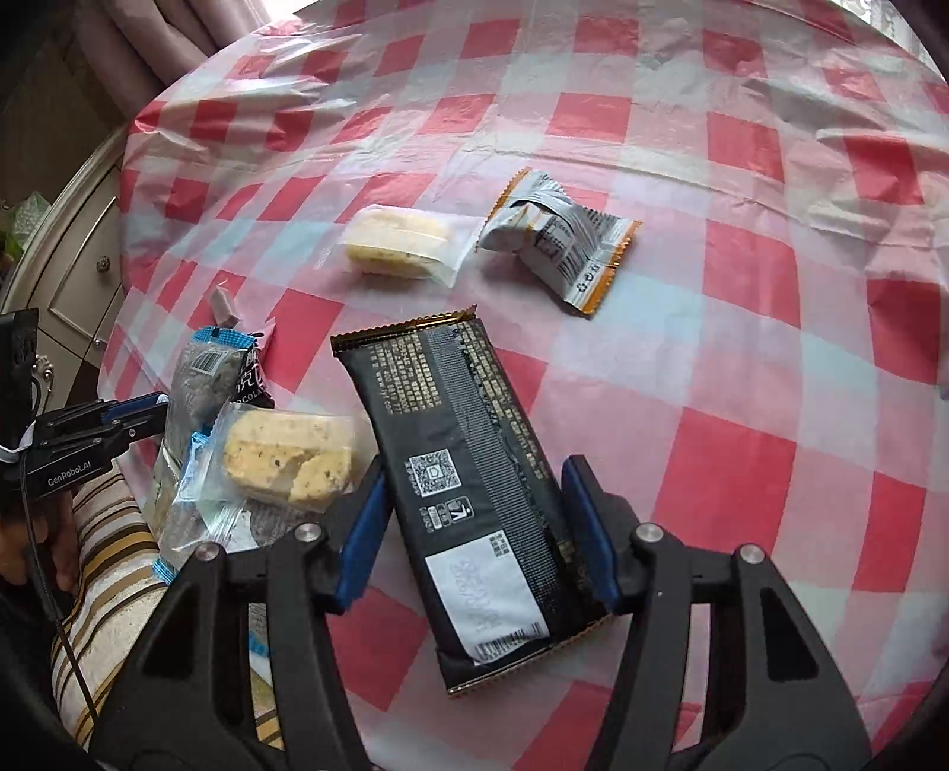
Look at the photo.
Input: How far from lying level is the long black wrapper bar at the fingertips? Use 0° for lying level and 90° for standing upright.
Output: 0°.
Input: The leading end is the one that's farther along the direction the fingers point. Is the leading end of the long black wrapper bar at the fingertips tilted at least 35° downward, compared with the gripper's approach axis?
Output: No.
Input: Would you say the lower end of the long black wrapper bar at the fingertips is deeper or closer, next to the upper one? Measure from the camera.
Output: Closer.
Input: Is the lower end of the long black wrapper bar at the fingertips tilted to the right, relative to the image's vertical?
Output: Yes.
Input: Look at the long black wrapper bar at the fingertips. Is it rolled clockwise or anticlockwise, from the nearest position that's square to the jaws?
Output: Anticlockwise.
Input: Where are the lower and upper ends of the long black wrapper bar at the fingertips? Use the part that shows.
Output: (531, 674) and (417, 312)
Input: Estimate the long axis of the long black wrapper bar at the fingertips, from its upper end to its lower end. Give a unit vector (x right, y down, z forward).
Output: [0.29, 0.85, -0.43]
